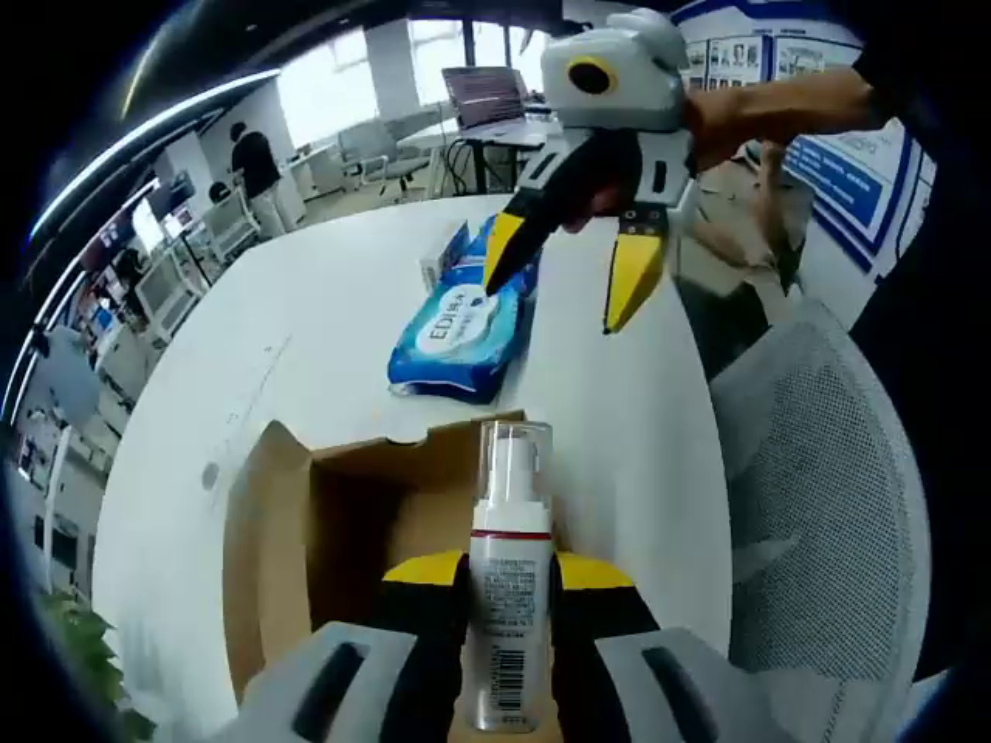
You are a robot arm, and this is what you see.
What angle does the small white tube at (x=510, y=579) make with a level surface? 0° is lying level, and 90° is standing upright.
4 degrees
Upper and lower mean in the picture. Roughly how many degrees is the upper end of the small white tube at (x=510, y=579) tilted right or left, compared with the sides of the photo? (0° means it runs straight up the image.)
0 degrees
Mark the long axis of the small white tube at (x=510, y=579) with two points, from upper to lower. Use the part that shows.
(x=510, y=422) and (x=509, y=731)
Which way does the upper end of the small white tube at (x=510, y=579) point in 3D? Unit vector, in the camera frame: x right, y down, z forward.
x=0.03, y=-0.82, z=0.58
